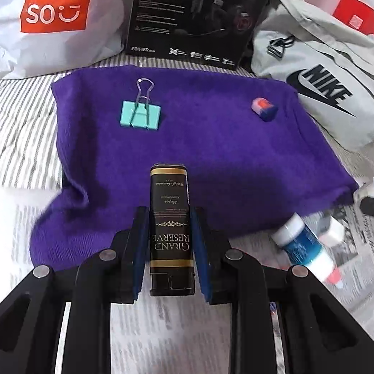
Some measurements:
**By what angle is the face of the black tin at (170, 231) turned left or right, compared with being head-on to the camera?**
Right by 7 degrees.

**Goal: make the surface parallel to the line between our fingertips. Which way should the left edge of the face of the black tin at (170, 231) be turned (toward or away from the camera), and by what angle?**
Turn it away from the camera by 6 degrees.

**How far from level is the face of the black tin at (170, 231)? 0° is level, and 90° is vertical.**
6 degrees.

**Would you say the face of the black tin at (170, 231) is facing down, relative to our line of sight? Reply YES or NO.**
NO

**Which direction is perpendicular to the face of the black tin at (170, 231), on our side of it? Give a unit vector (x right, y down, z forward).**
(0.19, -0.39, -0.90)

